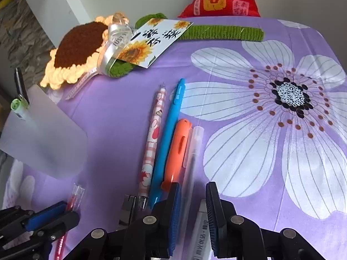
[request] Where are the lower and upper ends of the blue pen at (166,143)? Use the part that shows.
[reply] (151,208) and (183,78)
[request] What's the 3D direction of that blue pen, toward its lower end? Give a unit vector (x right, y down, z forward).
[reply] [-0.21, 0.86, -0.46]
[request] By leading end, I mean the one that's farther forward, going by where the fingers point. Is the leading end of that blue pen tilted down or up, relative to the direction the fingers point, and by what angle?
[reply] 50° up
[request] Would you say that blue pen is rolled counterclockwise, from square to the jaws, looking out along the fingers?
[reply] No
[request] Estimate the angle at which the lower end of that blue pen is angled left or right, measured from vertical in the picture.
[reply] 14° left
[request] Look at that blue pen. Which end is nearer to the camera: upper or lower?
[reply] The lower end
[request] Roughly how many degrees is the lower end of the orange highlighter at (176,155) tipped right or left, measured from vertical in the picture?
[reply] 13° left
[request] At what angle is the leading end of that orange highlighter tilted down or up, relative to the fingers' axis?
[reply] 54° up
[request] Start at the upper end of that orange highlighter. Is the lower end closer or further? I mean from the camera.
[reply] Closer
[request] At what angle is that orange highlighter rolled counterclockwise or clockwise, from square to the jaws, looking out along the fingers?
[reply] 14° clockwise
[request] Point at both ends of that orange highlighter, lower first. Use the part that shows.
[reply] (167,192) and (185,119)
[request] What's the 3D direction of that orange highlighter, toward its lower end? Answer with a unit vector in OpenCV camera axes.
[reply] [-0.24, 0.89, -0.39]
